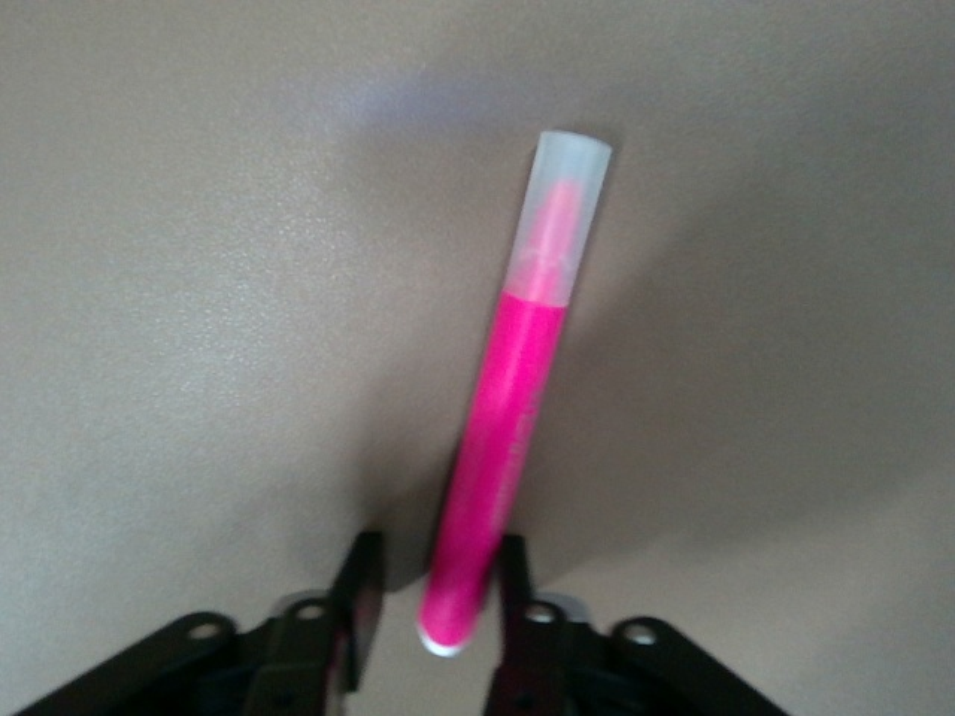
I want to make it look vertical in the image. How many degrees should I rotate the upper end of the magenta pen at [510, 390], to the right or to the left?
Turn it 15° left
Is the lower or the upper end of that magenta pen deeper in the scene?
Lower
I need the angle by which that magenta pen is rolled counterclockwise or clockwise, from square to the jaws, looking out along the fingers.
15° CW
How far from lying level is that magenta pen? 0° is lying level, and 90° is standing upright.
1°
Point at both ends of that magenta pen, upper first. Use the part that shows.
[579, 134] and [438, 654]
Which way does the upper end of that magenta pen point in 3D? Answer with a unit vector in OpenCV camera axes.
x=0.24, y=-0.94, z=-0.23
